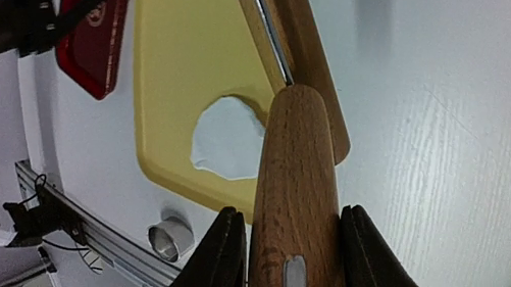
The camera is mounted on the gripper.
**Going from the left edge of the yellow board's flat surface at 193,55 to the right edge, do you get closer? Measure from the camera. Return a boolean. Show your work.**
Normal (right, down, forward): (-0.52, 0.31, -0.79)
Result: True

